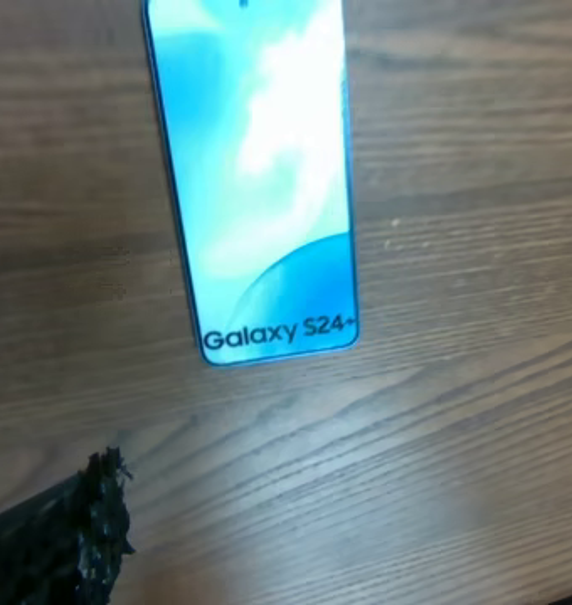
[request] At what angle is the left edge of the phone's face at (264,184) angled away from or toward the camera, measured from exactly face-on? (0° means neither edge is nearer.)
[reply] Toward by 4°
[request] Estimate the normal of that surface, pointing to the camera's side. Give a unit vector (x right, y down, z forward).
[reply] [0.11, 0.31, -0.95]
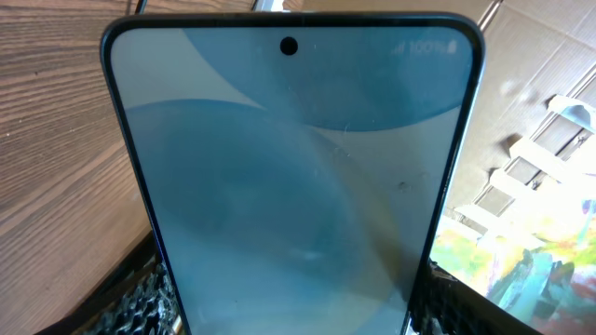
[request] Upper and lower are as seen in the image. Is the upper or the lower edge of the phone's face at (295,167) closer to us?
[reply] Upper
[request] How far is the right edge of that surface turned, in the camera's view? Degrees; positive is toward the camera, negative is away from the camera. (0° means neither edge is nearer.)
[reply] 1
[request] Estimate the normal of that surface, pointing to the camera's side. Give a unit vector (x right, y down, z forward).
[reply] [-0.01, 0.46, -0.89]
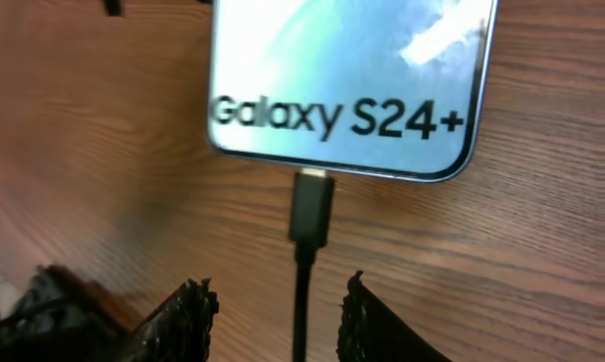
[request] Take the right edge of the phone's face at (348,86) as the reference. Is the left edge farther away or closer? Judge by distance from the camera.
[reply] Farther away
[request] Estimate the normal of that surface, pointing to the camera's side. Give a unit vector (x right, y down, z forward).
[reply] [-0.40, 0.06, -0.91]
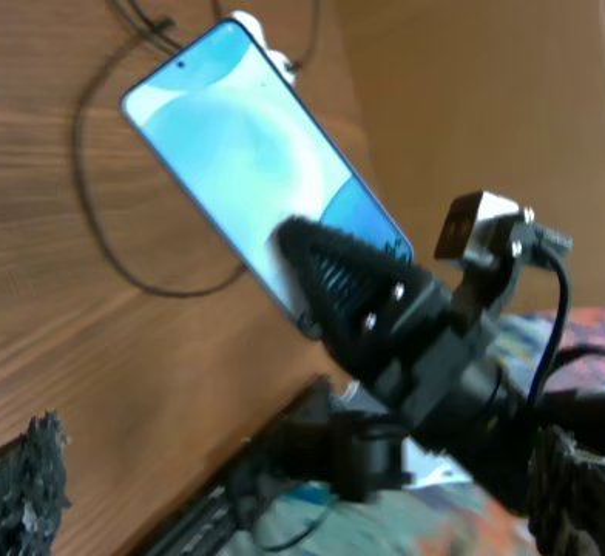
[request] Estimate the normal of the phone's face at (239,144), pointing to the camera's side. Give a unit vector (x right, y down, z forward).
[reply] [0.18, 0.05, -0.98]
